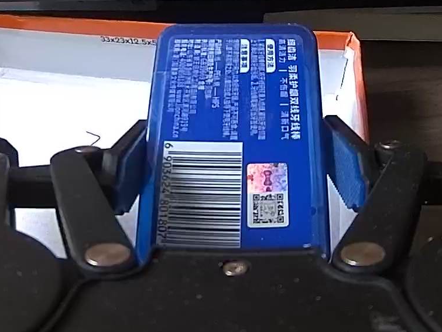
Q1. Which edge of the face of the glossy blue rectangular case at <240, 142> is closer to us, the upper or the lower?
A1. lower

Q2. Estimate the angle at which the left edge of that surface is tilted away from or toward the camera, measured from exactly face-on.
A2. 2° away

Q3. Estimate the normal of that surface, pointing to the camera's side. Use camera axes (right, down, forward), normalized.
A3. [-0.07, -0.28, -0.96]

